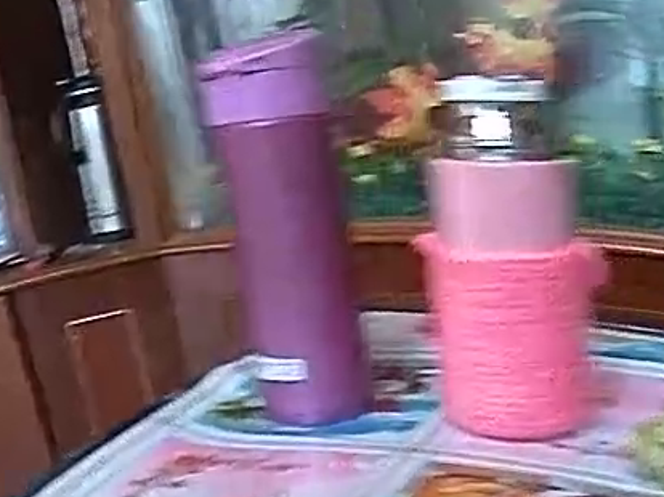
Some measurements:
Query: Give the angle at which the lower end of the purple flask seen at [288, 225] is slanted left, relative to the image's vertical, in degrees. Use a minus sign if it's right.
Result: -8
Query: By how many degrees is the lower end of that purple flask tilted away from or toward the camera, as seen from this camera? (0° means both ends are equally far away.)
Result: 7° away from the camera
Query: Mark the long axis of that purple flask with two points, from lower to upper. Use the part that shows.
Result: [312, 426] and [259, 29]
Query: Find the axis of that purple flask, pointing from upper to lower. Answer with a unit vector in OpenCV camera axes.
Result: x=0.08, y=0.99, z=0.14
